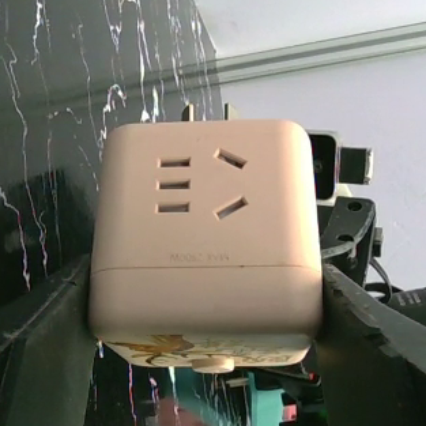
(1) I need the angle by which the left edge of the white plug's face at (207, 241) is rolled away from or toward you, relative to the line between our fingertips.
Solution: 2 degrees away from me
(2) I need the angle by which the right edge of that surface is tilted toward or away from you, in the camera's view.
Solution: 3 degrees toward me
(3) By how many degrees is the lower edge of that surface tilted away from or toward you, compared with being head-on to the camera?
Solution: 19 degrees toward me
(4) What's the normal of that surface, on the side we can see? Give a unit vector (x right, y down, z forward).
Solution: x=-0.03, y=-0.38, z=-0.92
